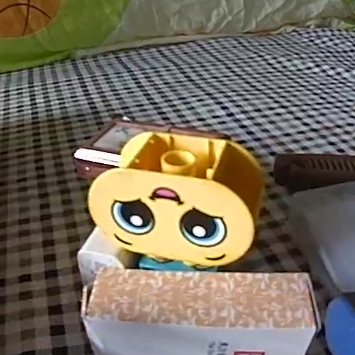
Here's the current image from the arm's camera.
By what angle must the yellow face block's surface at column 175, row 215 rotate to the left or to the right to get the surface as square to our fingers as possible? turn it right by 22°
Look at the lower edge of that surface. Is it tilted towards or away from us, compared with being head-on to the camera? away
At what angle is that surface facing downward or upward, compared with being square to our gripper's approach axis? down by 17°
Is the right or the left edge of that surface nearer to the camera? right
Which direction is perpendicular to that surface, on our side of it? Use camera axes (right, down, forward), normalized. [-0.30, 0.49, -0.82]
